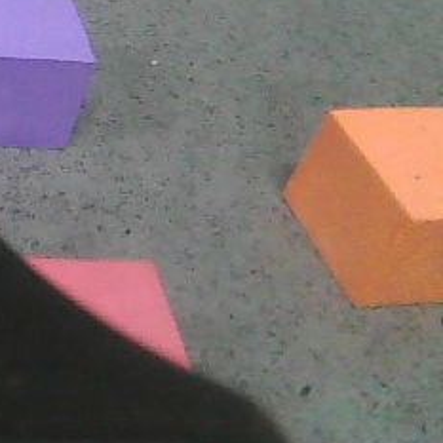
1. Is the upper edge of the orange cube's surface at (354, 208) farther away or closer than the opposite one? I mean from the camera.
Closer.
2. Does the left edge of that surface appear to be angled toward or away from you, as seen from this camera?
Away from me.
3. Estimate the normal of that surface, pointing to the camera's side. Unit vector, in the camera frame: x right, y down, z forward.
x=-0.86, y=0.12, z=-0.49
